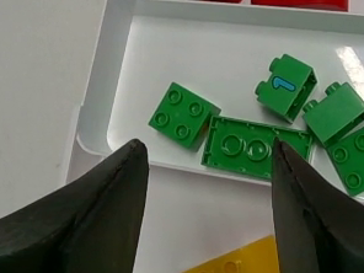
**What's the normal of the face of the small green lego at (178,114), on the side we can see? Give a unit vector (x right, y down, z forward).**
x=-0.36, y=-0.12, z=-0.92

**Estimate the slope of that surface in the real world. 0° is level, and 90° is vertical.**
0°

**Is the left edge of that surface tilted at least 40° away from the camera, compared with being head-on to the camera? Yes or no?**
no

